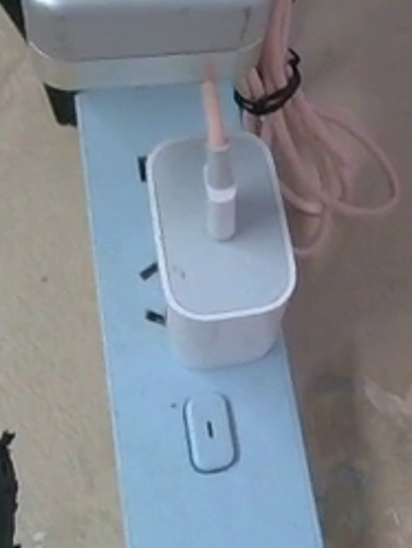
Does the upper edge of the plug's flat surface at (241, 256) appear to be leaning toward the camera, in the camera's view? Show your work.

Normal (right, down, forward): [-0.01, -0.31, -0.95]
Result: no

